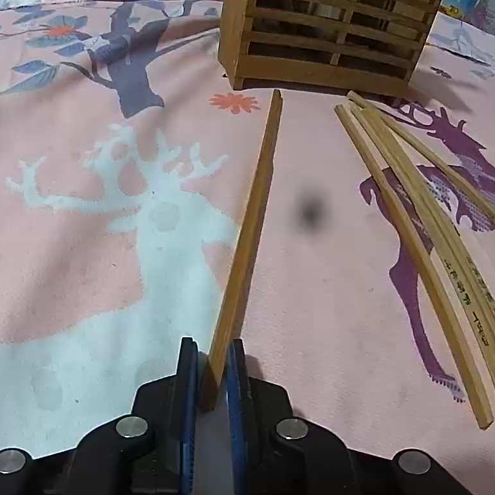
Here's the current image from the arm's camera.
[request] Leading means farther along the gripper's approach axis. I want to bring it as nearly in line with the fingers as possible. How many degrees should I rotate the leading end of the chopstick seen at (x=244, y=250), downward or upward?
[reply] Turn it 35 degrees downward.
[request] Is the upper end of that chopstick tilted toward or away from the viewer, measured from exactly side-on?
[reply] Away from the viewer.
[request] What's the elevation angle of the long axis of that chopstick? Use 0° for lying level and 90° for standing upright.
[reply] 0 degrees.
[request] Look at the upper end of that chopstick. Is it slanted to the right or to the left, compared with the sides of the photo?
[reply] To the right.
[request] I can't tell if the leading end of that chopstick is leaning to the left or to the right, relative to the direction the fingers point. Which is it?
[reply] To the right.
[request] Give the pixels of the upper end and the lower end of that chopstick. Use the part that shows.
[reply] (x=280, y=89) and (x=205, y=411)
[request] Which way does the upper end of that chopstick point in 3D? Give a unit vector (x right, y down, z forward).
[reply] [0.17, -0.74, 0.65]
